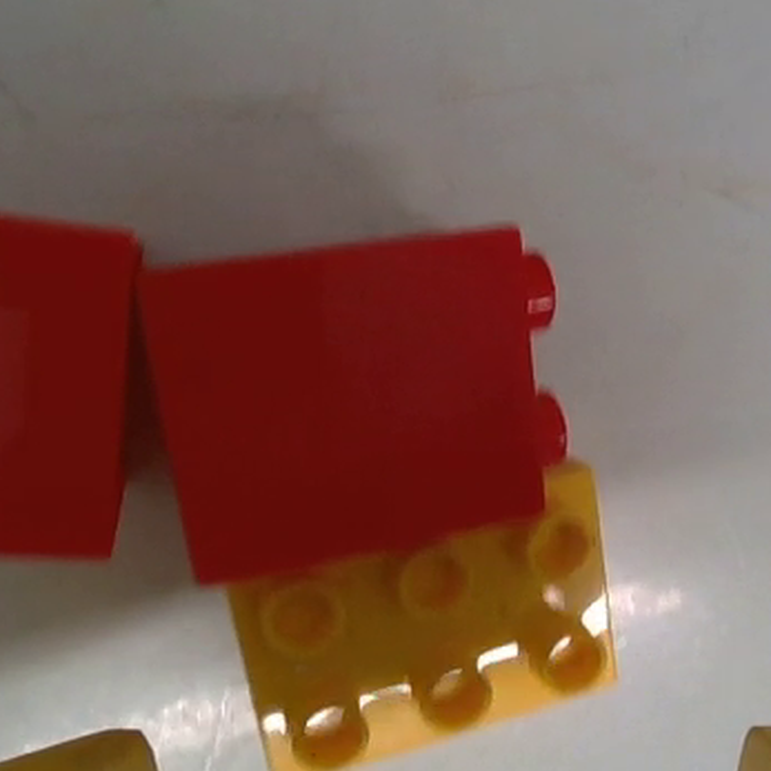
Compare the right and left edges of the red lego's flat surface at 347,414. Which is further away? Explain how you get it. Normal (right, down, forward): x=0.24, y=0.14, z=-0.96
Result: right
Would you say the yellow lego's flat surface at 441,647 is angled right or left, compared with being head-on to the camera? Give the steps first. Normal (right, down, forward): x=0.24, y=0.18, z=-0.95
Result: right
